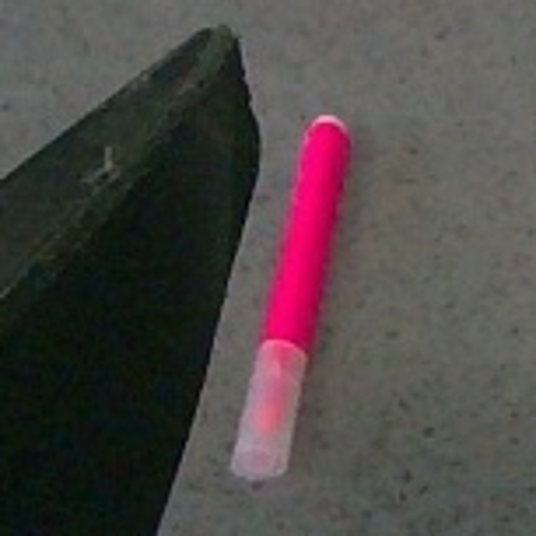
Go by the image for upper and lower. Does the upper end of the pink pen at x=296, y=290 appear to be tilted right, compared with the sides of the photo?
Yes.
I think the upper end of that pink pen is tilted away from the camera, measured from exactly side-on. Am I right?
Yes.
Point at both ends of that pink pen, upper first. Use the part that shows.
x=334, y=117 and x=255, y=479
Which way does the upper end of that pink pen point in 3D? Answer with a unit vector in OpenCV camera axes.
[0.16, -0.78, 0.60]
